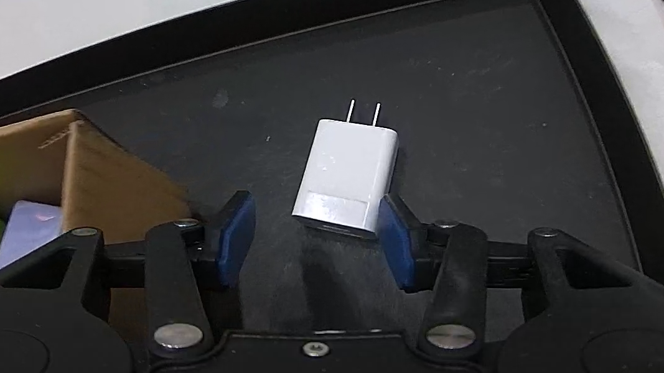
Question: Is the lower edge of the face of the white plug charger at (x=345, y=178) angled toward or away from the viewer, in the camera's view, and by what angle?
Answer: toward the viewer by 20°

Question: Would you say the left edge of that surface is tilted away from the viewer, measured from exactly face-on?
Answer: yes

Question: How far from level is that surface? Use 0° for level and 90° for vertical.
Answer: 2°

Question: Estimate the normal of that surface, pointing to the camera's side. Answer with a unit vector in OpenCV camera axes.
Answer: x=-0.19, y=-0.33, z=-0.92

